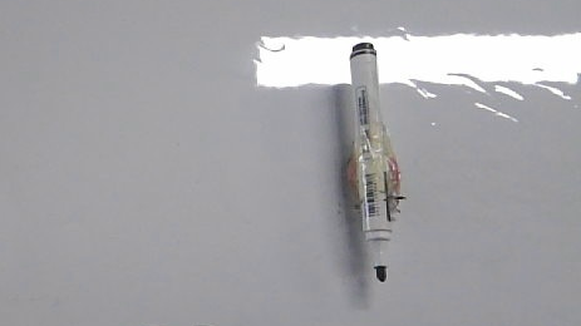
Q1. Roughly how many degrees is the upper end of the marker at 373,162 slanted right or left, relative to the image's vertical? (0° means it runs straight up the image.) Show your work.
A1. Ends: upper 361,43; lower 385,281
Result: 6 deg left

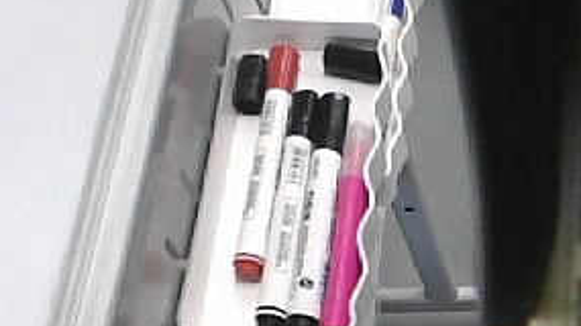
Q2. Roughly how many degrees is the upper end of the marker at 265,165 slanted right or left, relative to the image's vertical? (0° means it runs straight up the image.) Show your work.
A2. Ends: upper 286,44; lower 245,281
Result: 10 deg right

